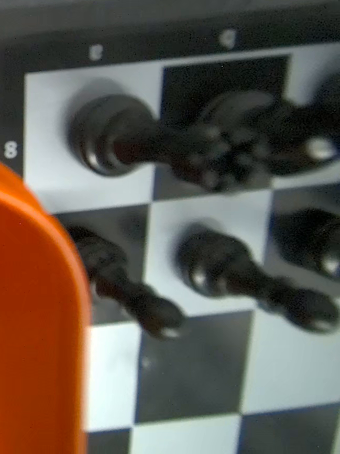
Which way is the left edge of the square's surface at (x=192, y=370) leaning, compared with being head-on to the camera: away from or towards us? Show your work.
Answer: Normal (right, down, forward): x=0.68, y=0.34, z=-0.65
Result: towards
